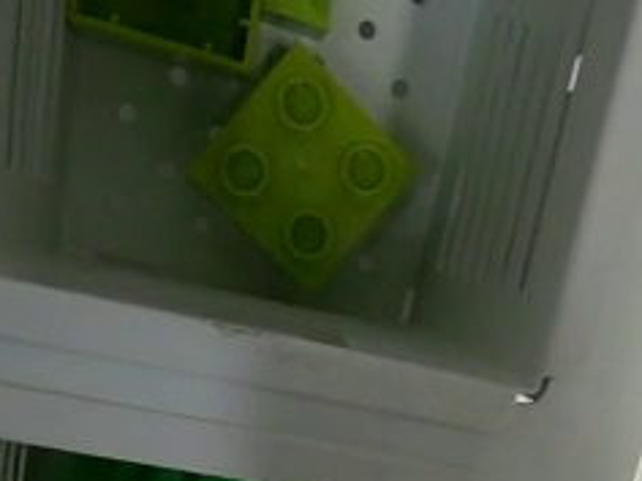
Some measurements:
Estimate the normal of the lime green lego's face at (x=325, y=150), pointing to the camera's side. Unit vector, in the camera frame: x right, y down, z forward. [0.02, -0.02, -1.00]
